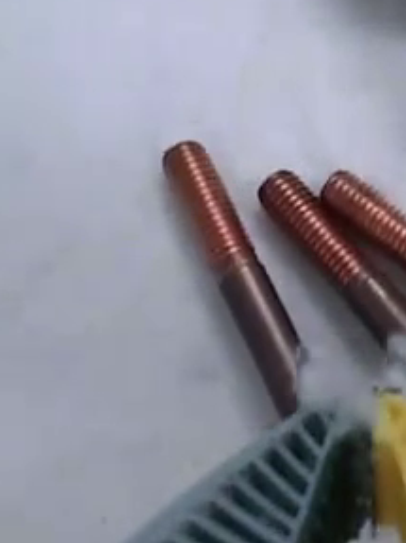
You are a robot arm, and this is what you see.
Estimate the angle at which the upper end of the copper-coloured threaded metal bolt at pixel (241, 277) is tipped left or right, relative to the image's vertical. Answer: 24° left
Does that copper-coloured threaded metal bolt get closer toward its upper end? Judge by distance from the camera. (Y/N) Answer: N
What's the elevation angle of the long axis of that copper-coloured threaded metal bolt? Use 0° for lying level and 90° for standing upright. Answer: 1°
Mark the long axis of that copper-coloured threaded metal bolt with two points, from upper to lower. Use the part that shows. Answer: (181, 142) and (300, 409)
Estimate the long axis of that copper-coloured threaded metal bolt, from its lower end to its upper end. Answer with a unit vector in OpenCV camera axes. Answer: [-0.37, -0.88, 0.31]
